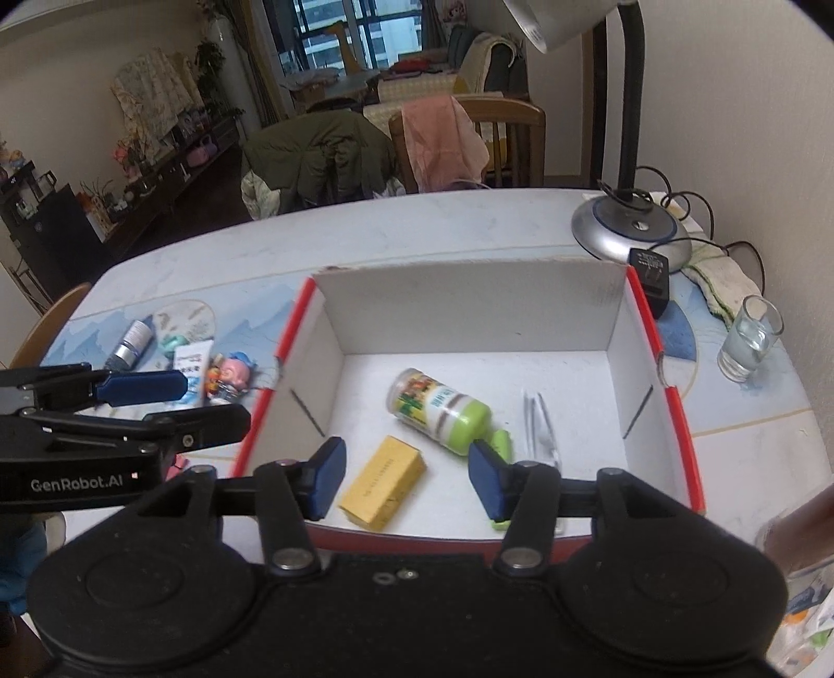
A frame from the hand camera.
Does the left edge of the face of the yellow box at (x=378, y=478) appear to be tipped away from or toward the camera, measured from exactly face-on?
away
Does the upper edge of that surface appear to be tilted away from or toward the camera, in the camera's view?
away
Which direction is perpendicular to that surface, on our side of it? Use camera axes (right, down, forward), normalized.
[-0.16, -0.64, -0.75]
